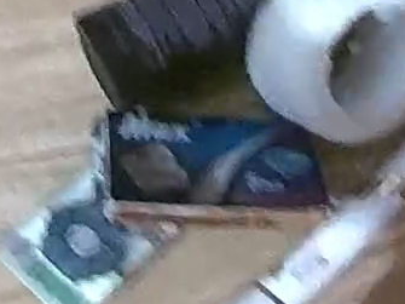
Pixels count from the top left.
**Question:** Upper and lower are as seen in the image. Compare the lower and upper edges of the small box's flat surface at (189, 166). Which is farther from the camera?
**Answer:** upper

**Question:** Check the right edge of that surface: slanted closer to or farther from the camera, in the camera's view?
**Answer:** farther

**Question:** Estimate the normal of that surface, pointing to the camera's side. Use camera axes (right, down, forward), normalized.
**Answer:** [0.20, -0.47, -0.86]

